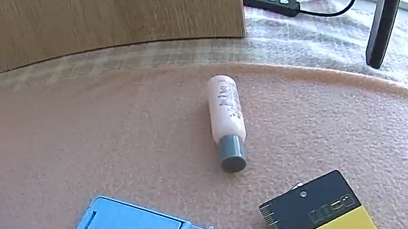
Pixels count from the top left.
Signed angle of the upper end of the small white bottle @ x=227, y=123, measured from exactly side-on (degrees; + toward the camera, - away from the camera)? -41
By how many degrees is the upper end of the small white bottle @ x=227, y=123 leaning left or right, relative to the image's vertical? Left by 7°
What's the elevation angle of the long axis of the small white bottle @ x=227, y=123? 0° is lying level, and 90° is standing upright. 6°
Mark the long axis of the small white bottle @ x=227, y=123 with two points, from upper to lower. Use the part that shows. x=220, y=75 and x=232, y=173
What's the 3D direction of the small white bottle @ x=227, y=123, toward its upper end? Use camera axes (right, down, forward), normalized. (-0.05, -0.74, 0.67)
